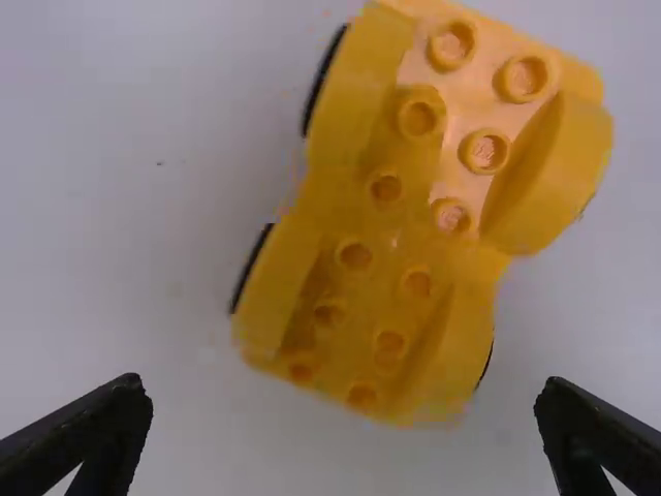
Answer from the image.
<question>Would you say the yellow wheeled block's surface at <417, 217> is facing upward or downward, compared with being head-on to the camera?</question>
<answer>Downward.</answer>
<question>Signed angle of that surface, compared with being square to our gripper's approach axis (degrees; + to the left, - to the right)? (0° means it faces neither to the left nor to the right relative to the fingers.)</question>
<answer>3</answer>
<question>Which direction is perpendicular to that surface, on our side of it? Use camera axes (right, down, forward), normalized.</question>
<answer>(-0.07, 0.21, -0.98)</answer>
